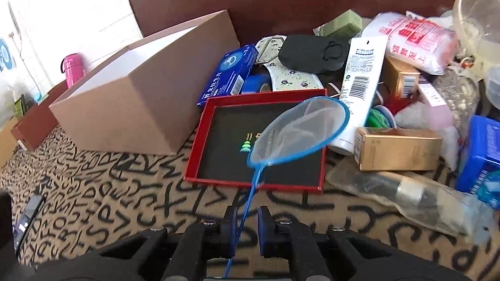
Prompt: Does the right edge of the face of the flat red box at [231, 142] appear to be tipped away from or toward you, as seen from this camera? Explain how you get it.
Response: Normal (right, down, forward): [-0.35, -0.46, -0.81]
Result: Toward me

